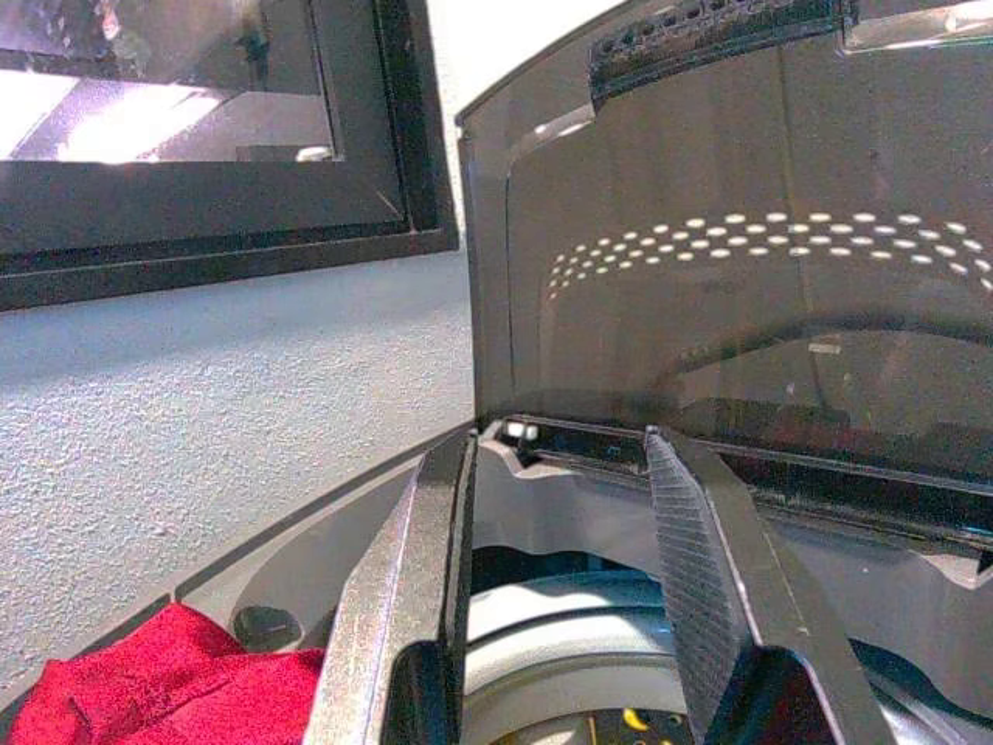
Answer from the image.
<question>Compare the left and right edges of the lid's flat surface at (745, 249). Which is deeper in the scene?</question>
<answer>left</answer>
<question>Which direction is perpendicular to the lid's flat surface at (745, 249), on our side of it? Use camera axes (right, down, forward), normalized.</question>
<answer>x=-0.71, y=0.21, z=-0.67</answer>
